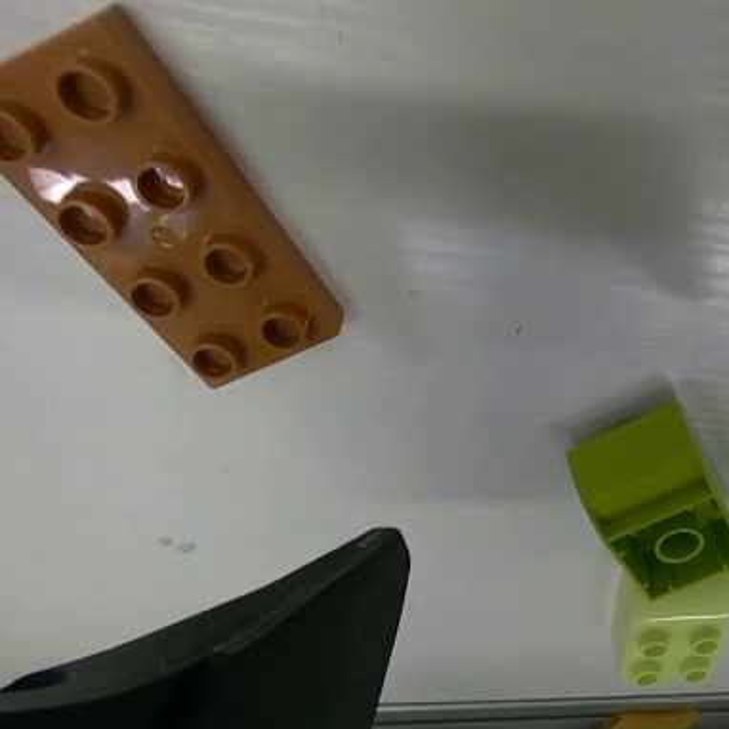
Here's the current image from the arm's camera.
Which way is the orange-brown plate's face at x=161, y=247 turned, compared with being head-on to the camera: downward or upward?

down

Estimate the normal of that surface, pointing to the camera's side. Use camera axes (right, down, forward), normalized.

(-0.03, 0.54, -0.84)

